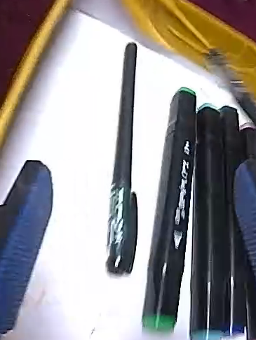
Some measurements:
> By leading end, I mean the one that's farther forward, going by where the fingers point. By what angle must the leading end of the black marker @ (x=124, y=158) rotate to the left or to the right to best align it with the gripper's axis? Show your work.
Ends: upper (x=129, y=42); lower (x=119, y=274)
Axis, lower to upper (right, down, forward): (0.03, -0.88, 0.46)
Fingers: (0.02, -0.50, 0.87)
Result: Turn it left by 1°
